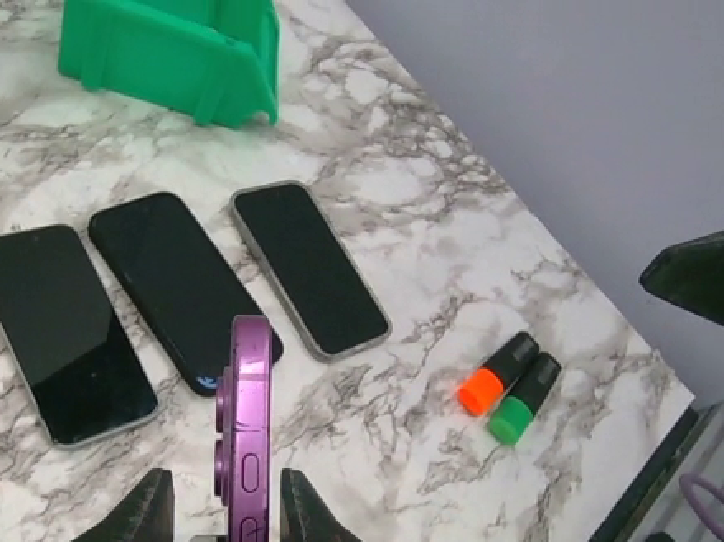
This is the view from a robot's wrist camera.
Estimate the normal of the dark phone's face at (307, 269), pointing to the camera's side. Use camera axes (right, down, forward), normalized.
[0.48, -0.55, -0.69]

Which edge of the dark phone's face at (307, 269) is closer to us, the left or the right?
left

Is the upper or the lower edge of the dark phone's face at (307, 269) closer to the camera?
lower

